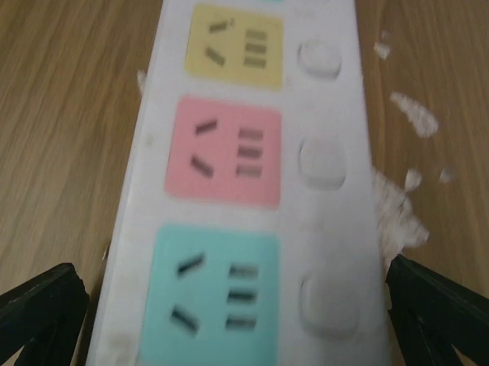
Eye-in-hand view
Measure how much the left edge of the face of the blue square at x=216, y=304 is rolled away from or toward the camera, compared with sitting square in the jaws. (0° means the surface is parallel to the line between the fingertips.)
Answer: 9° toward
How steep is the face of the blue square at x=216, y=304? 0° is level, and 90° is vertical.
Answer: 2°
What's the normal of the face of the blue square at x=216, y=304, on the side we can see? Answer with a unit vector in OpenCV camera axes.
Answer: (0.18, -0.35, -0.92)
